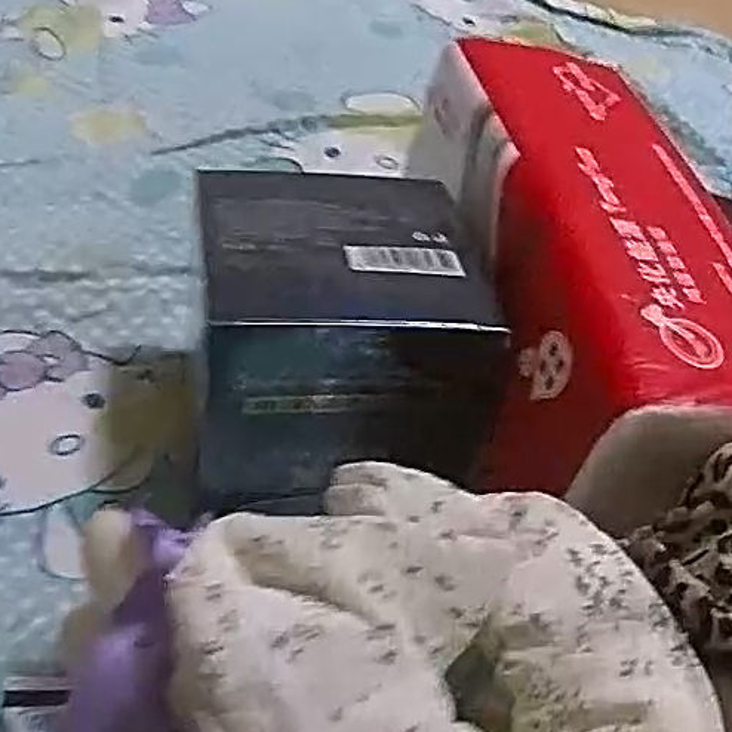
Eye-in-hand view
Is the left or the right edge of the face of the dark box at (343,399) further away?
the right edge

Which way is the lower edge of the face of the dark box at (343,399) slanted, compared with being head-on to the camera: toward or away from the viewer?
away from the viewer

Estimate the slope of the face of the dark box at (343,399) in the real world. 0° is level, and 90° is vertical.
80 deg

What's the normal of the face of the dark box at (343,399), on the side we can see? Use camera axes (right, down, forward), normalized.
(0.17, 0.63, -0.76)

